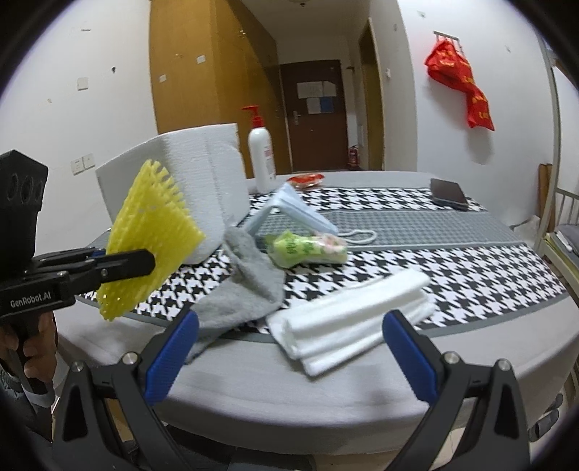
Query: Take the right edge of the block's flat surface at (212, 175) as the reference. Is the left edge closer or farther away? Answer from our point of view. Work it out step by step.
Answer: Normal (right, down, forward): (0.97, 0.00, -0.25)
Result: closer
